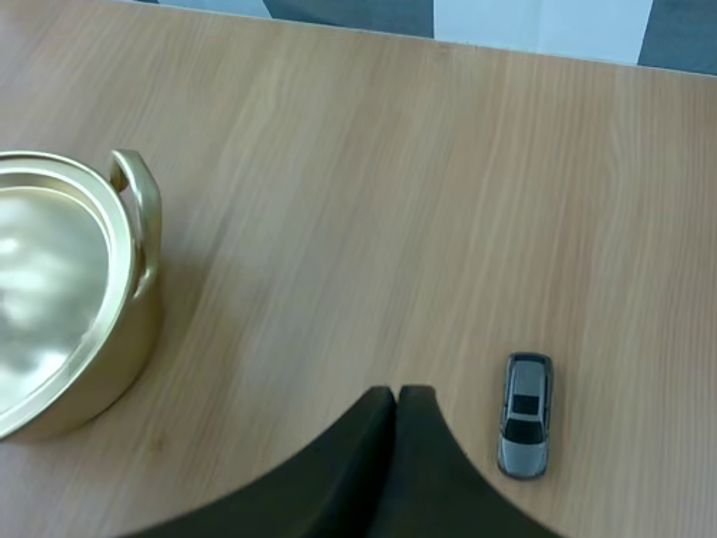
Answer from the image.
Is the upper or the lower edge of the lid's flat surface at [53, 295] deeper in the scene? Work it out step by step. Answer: Normal (right, down, forward): (-0.15, -0.35, -0.92)
Result: the upper edge
